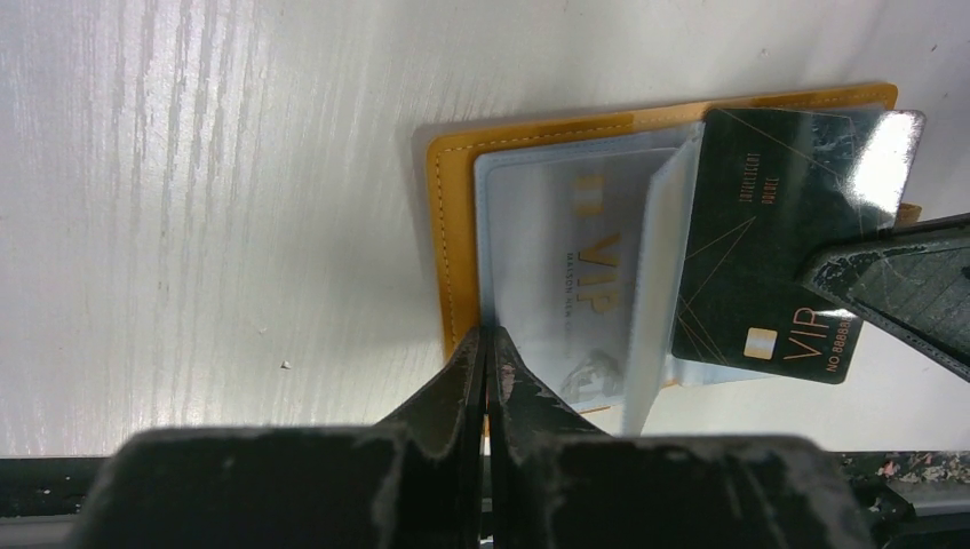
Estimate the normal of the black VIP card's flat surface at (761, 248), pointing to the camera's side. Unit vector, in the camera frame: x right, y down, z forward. x=-0.28, y=0.29, z=-0.91
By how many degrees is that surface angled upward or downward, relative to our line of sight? down by 14°
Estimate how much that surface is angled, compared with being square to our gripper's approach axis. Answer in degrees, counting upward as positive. 33
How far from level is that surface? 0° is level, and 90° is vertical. 34°
